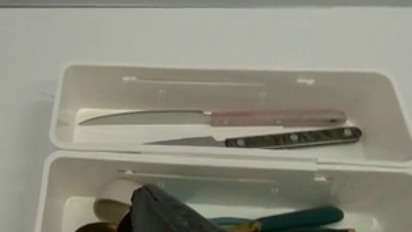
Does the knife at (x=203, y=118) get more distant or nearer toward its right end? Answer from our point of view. more distant
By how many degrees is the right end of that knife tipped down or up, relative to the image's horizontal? 0°
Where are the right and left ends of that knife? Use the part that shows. (x=346, y=117) and (x=79, y=118)
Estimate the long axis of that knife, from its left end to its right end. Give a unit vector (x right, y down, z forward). (0.99, 0.00, 0.15)
